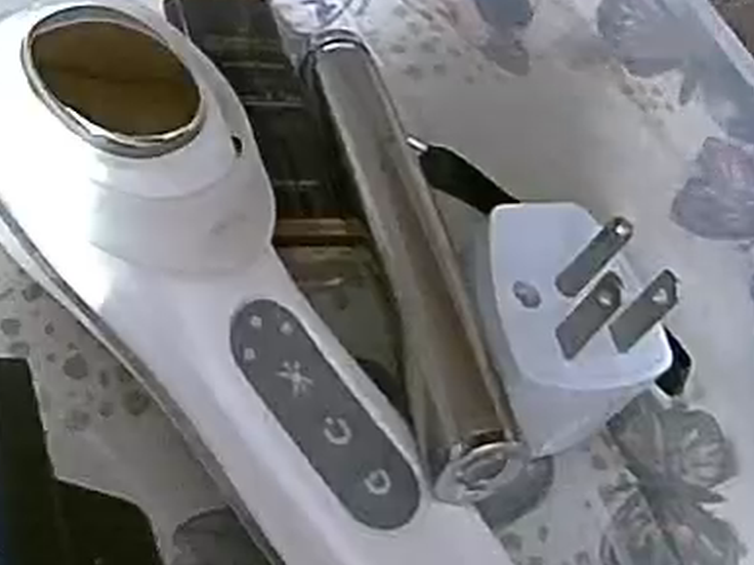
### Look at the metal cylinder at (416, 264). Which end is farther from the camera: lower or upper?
Upper.

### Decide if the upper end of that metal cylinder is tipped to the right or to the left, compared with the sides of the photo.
Left.

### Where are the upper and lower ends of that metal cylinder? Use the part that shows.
(332, 35) and (488, 495)

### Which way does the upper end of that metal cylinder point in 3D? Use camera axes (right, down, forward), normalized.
(-0.26, -0.79, 0.55)

